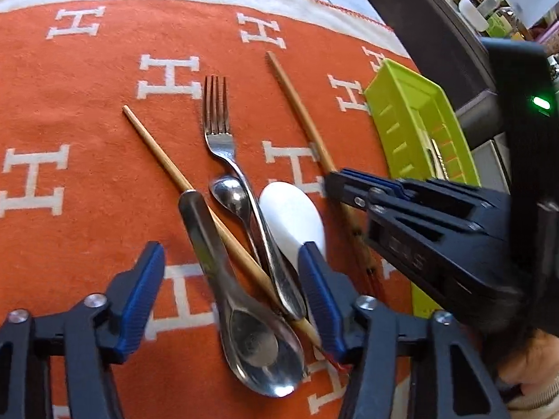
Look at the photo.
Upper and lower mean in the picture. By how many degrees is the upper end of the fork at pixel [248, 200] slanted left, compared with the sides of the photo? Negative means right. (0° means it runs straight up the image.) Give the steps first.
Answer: Ends: upper [196, 81]; lower [298, 319]
Result: 23
